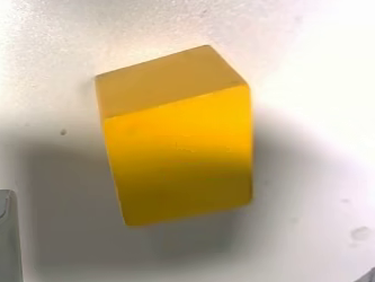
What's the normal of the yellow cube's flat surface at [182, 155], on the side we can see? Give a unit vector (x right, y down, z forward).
(0.20, 0.41, -0.89)

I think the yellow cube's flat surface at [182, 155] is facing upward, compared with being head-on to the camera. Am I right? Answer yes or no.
No

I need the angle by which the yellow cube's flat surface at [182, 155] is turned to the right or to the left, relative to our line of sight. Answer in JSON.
{"direction": "right", "degrees": 12}

